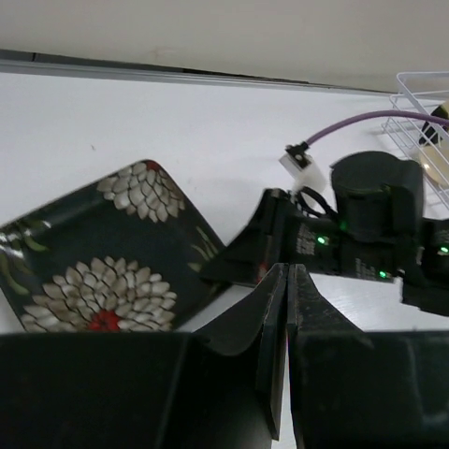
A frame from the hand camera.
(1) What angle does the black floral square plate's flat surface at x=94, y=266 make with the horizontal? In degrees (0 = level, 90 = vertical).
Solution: 8°
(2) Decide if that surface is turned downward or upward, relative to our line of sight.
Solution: Up
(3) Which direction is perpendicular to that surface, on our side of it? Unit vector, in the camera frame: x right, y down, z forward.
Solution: [0.16, -0.46, -0.87]
